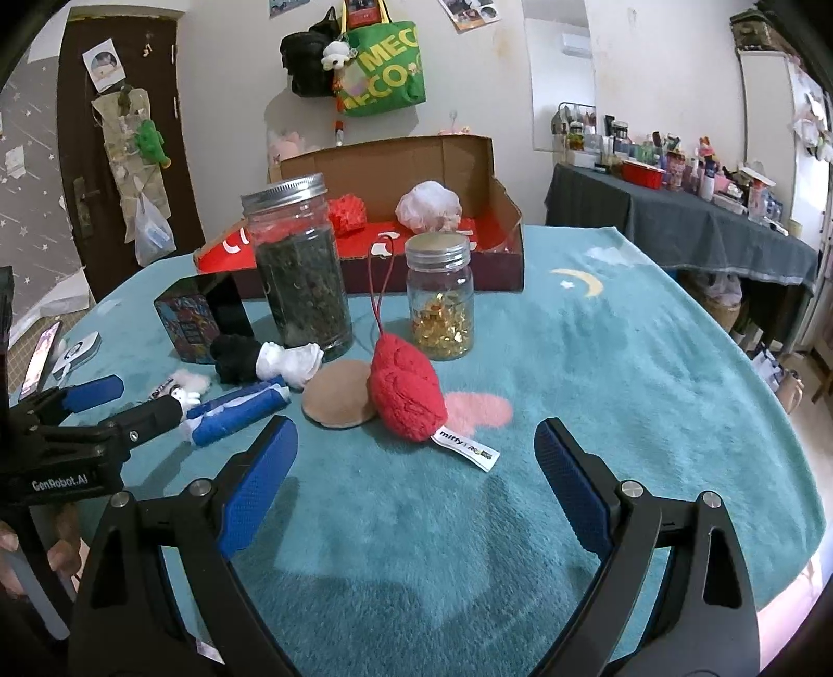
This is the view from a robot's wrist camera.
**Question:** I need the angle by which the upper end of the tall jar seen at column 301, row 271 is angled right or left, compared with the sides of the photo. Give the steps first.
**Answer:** Ends: upper column 279, row 182; lower column 328, row 360
Result: left by 16 degrees

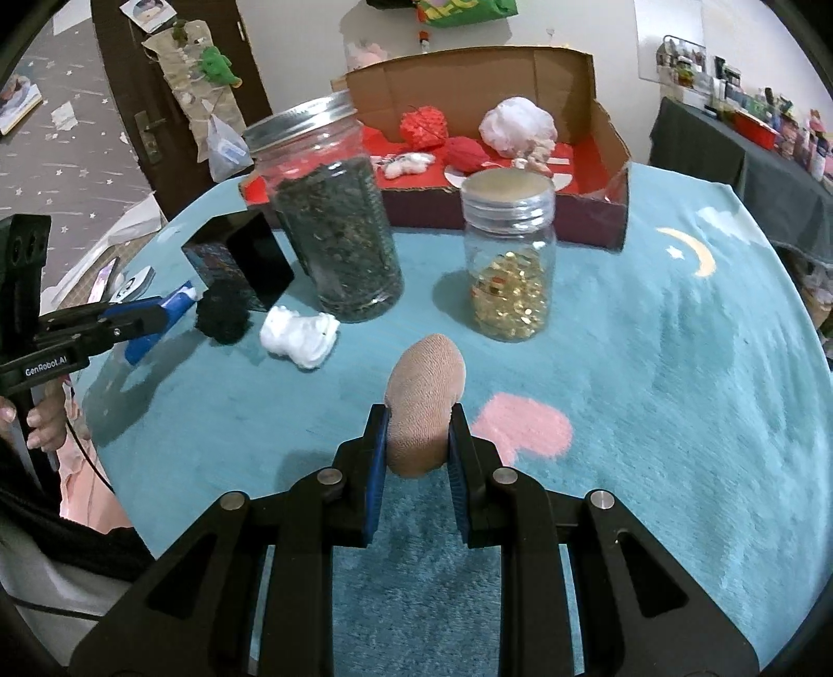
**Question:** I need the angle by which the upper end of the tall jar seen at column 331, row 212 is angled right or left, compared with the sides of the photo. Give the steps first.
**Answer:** Ends: upper column 292, row 107; lower column 374, row 317
Result: left by 21 degrees

